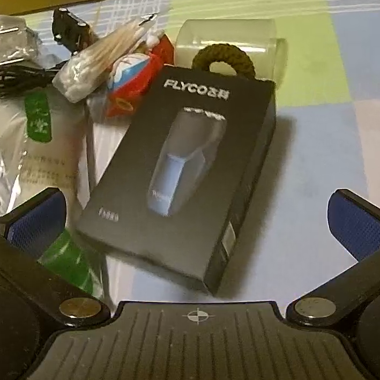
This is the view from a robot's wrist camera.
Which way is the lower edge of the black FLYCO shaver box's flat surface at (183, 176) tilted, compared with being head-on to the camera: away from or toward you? Toward me
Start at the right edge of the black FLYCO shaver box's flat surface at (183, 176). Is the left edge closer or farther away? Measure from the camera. Farther away
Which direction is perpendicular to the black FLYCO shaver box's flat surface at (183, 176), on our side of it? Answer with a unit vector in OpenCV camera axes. (-0.18, -0.40, -0.90)
